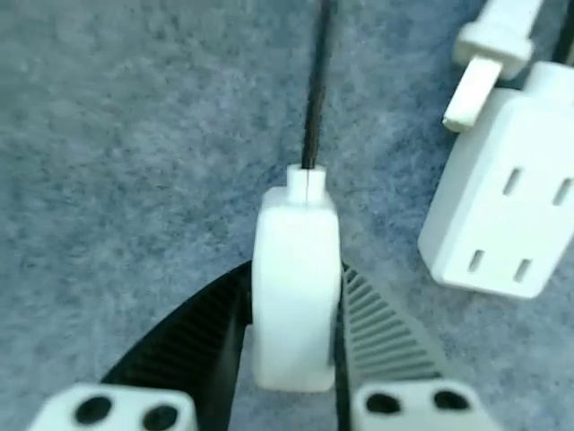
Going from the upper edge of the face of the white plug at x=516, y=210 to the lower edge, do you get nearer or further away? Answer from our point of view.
further away

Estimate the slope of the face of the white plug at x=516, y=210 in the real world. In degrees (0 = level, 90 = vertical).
1°

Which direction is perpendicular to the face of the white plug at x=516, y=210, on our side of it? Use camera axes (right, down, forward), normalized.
[-0.09, 0.38, -0.92]

